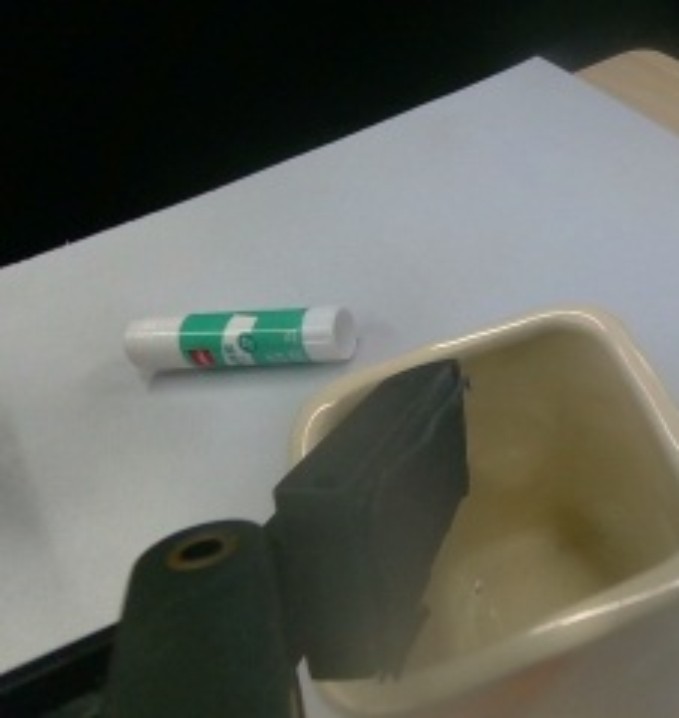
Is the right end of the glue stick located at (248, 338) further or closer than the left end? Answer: Closer.
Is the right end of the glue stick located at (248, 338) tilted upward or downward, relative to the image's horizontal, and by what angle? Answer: Up by 4°.
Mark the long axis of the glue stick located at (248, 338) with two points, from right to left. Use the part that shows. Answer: (354, 330) and (124, 348)
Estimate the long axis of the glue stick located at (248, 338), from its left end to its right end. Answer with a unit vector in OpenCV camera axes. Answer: (0.90, -0.07, -0.44)
